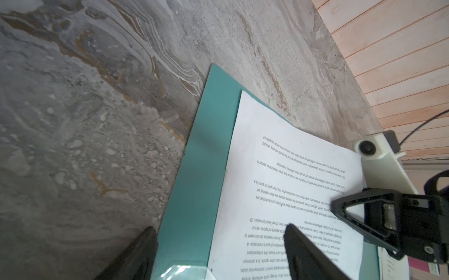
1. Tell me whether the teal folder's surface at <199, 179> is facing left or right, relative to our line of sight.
Right.
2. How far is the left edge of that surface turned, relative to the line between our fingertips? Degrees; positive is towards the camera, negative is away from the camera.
33
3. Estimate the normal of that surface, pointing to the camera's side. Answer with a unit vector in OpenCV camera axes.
x=0.58, y=-0.14, z=-0.80
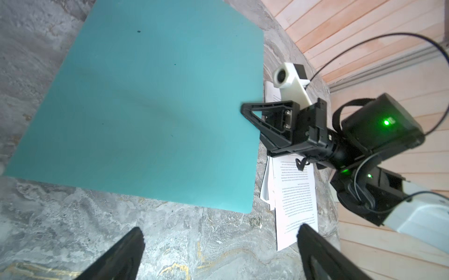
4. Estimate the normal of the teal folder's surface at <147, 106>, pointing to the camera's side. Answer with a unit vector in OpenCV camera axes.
x=0.45, y=-0.24, z=-0.86
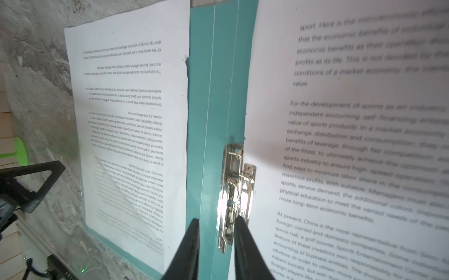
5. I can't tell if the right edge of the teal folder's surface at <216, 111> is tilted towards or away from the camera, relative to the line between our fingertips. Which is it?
Towards the camera.
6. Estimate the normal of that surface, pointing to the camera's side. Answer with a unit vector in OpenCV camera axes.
x=-0.35, y=0.17, z=-0.92
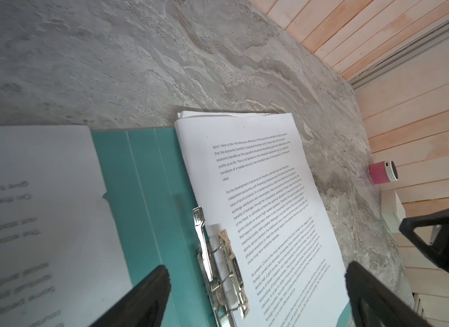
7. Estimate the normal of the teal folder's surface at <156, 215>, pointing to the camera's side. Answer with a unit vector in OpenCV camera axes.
x=0.55, y=-0.27, z=-0.79
